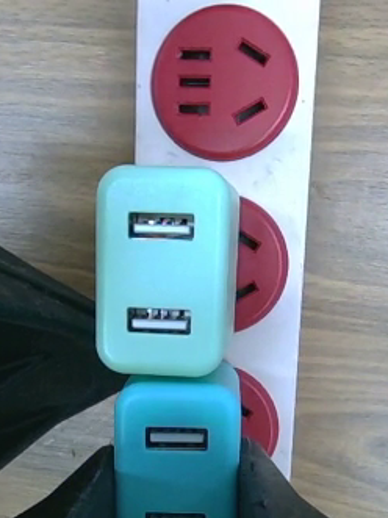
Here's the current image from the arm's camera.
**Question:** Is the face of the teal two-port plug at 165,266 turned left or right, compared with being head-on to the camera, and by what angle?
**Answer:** 8° left

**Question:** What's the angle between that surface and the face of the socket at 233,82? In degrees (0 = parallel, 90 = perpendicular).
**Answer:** 3°

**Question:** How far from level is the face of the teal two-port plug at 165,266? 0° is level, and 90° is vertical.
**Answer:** 4°

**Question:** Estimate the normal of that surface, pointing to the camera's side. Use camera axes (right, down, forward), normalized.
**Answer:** [-0.10, -0.02, -1.00]

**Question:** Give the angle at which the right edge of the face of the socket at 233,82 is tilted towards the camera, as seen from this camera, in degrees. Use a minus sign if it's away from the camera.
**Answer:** 5

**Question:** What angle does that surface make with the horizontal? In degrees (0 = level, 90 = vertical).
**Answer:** 1°

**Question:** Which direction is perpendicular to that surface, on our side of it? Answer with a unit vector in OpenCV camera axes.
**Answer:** [-0.14, 0.02, -0.99]

